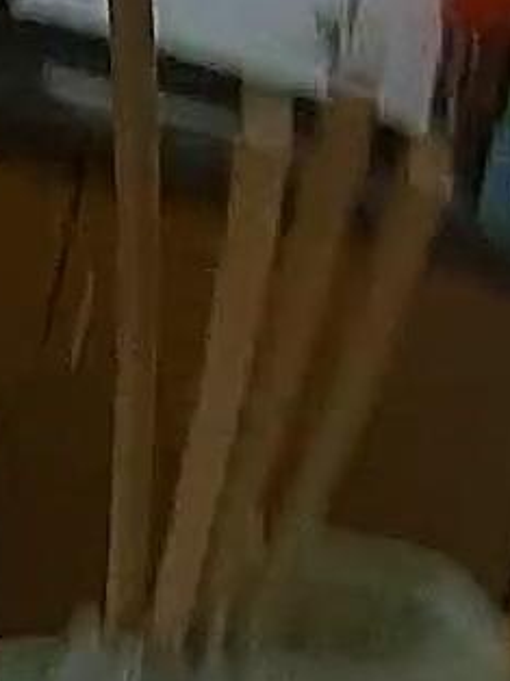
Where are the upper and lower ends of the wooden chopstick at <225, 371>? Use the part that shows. <270, 92> and <163, 649>
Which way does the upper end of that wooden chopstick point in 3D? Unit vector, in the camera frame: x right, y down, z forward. (0.18, -0.76, -0.63)
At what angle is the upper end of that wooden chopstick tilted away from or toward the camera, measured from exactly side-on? 43° toward the camera.
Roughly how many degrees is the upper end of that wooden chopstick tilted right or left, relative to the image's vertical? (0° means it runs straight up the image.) 11° right.
